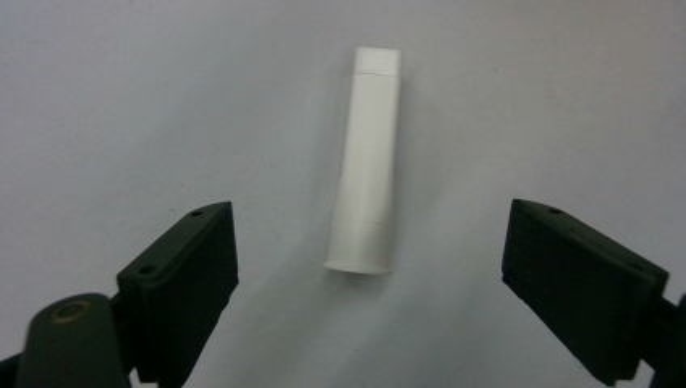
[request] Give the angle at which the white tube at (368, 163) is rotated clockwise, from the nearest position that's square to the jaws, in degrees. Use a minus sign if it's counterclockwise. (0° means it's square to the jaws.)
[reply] 7
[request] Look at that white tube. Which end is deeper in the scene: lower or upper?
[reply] upper
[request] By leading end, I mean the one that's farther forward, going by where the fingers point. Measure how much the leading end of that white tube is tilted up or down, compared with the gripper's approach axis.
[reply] 63° up
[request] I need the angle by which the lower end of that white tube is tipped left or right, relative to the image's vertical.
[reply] 6° left
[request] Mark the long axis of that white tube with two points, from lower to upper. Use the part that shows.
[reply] (356, 273) and (380, 48)
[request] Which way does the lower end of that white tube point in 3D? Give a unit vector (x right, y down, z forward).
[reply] (-0.11, 0.98, -0.17)
